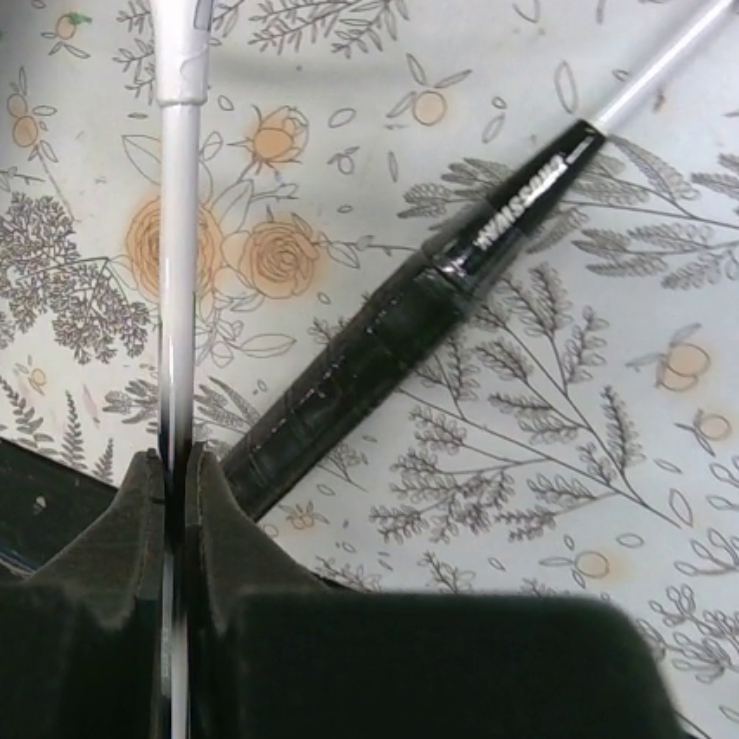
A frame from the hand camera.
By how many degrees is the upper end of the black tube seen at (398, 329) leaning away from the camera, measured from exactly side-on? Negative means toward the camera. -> -18
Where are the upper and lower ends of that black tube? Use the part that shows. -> (592, 126) and (233, 500)
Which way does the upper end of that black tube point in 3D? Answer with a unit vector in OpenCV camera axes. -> x=0.65, y=-0.69, z=-0.34
